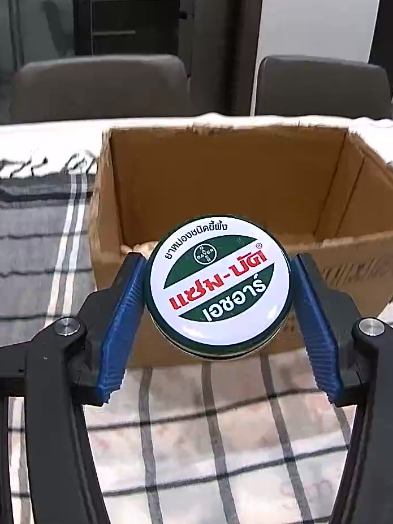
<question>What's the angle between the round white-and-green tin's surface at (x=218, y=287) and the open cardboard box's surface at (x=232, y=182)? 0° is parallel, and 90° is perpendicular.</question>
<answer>73 degrees.</answer>
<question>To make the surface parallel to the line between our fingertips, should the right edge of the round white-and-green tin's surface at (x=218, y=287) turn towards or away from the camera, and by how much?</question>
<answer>Turn it 1 degree away from the camera.</answer>
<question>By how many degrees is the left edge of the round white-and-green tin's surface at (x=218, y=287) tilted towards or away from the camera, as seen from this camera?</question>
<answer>1 degree away.</answer>
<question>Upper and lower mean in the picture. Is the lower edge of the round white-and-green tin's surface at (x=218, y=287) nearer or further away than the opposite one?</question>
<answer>Nearer.</answer>
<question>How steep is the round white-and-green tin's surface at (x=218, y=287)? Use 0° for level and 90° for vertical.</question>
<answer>19 degrees.</answer>
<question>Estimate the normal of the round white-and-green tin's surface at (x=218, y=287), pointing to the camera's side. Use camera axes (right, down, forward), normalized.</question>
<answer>x=-0.06, y=-0.40, z=-0.92</answer>
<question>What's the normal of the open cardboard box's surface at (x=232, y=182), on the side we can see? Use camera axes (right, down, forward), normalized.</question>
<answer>x=0.13, y=0.75, z=-0.65</answer>
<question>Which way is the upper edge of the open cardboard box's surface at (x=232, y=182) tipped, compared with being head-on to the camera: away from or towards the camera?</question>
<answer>Towards.</answer>
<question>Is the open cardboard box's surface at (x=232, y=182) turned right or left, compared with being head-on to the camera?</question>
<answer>Right.</answer>
